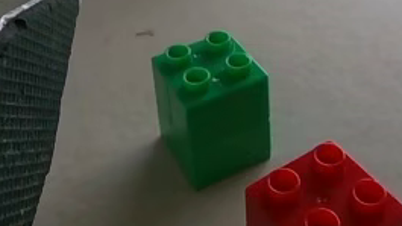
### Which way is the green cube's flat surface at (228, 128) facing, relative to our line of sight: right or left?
right

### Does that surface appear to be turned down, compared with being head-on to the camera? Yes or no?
yes

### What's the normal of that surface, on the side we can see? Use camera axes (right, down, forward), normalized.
(0.43, 0.53, -0.73)

